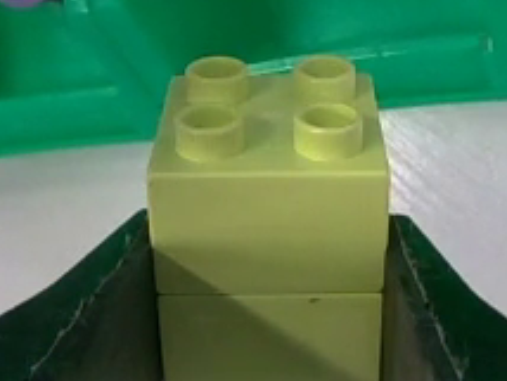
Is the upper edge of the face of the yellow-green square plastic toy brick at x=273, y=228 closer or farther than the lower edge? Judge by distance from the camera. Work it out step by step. Normal (right, down, forward): x=-0.05, y=0.52, z=-0.85
Result: closer
